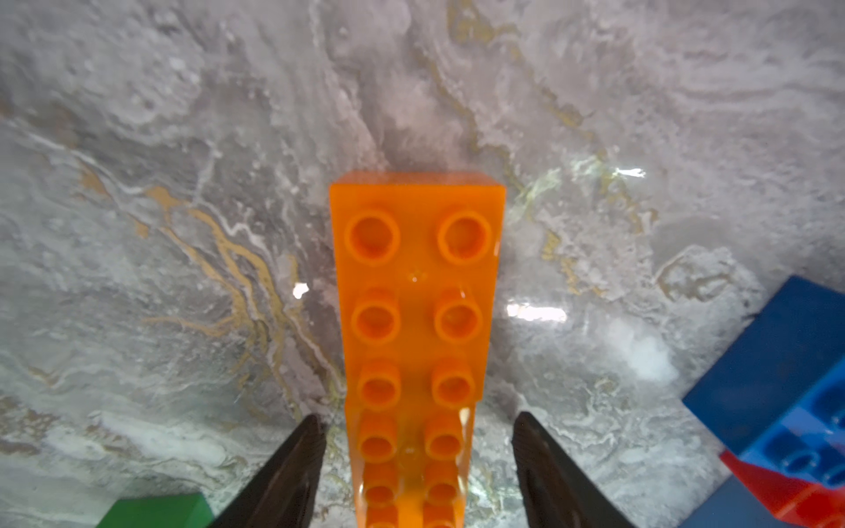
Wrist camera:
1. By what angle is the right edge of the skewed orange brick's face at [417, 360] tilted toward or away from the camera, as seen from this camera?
away by 1 deg
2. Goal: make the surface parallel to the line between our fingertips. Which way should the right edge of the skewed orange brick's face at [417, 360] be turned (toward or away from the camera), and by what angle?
turn it toward the camera by 1 deg
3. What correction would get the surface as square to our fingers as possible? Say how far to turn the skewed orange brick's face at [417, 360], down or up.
turn it down by 5 deg
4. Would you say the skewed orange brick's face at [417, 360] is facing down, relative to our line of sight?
yep
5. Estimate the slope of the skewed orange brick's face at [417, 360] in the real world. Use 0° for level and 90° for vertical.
1 deg
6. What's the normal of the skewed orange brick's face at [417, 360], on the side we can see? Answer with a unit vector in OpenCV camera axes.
[0.03, 0.38, -0.92]
